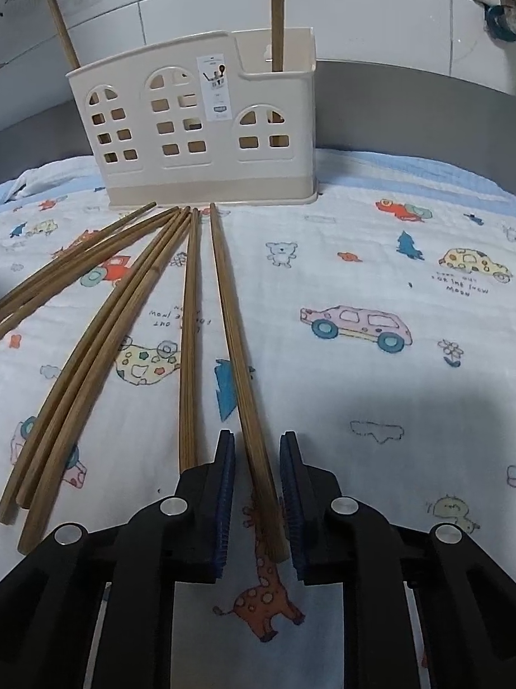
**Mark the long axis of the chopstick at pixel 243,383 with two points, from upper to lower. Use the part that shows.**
212,202 and 277,562

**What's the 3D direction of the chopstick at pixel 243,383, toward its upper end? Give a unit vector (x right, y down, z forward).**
(-0.17, -0.74, 0.65)

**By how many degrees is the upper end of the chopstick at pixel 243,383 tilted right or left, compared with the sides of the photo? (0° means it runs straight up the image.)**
left by 10°

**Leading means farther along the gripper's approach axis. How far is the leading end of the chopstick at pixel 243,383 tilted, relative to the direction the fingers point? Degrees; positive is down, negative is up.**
-36

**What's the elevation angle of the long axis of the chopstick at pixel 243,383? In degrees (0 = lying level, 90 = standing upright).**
0°

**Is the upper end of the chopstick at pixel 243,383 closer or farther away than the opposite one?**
farther away

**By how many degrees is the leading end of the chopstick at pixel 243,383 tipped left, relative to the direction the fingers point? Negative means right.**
12

